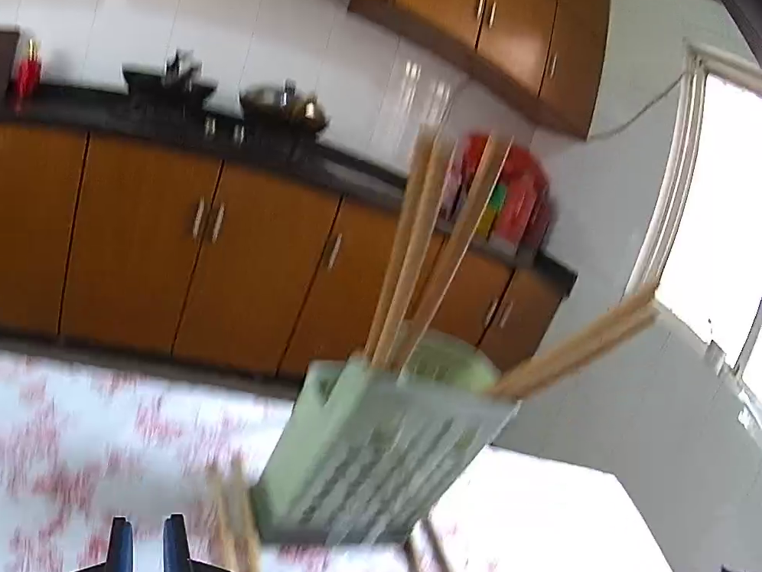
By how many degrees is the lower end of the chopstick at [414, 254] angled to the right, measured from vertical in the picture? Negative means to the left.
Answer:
-16
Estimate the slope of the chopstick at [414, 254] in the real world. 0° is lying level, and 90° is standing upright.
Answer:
61°
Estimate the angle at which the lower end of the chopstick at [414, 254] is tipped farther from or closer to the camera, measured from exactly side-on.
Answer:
farther by 39°
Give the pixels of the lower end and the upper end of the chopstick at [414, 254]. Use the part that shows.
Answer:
[376, 370] and [442, 136]
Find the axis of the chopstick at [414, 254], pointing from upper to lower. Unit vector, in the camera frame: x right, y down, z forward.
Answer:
(-0.22, 0.72, 0.66)
